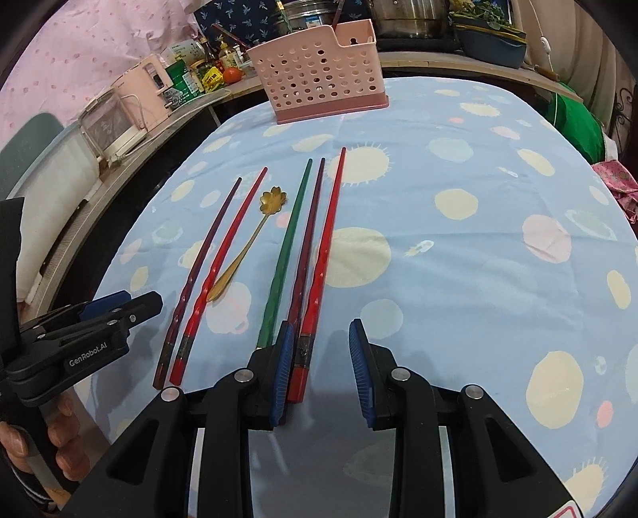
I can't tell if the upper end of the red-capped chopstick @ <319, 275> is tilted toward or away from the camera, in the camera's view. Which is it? Away.
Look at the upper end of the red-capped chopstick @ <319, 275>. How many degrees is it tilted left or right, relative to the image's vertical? 11 deg right.
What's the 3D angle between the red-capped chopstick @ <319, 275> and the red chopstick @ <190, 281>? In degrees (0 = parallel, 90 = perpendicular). 3 deg.
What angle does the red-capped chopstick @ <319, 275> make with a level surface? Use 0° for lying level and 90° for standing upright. 1 deg.
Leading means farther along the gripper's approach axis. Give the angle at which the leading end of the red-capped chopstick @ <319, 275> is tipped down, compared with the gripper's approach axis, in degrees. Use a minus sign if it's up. -42
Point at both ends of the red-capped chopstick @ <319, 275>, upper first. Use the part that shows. <344, 147> and <294, 403>
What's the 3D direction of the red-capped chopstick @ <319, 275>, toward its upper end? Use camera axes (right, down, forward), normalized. [0.17, -0.81, 0.57]
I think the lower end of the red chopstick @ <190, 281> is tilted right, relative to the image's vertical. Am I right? No.
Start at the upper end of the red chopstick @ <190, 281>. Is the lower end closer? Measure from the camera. Yes.
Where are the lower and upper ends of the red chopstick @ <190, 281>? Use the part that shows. <157, 389> and <241, 177>
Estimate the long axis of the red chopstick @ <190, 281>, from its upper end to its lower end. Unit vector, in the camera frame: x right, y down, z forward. [-0.12, 0.81, -0.57]
